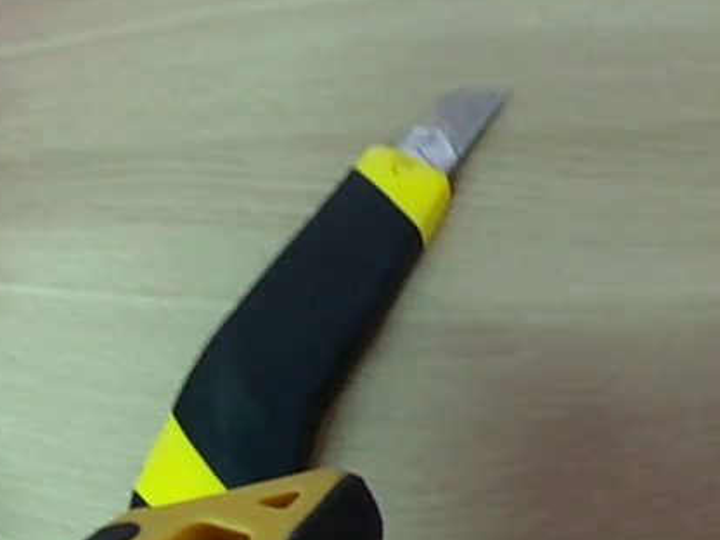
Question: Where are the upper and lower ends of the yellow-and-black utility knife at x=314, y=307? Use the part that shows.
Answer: x=491, y=82 and x=166, y=533

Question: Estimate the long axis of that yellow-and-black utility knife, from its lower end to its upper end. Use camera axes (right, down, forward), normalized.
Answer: (0.56, -0.72, 0.41)

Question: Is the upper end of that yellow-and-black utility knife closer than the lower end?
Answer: No.

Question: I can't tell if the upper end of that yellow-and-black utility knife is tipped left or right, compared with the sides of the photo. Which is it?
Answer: Right.

